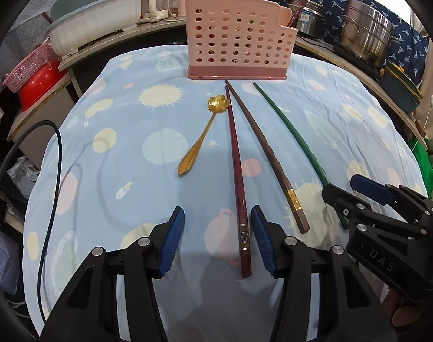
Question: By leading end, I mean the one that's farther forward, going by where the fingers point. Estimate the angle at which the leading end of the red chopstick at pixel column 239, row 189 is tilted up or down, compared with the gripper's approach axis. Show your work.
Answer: Ends: upper column 229, row 101; lower column 246, row 277
Axis, lower to upper (right, down, forward): x=-0.02, y=-0.83, z=0.55
Fingers: x=-0.01, y=-0.29, z=0.96
Result: up by 39°

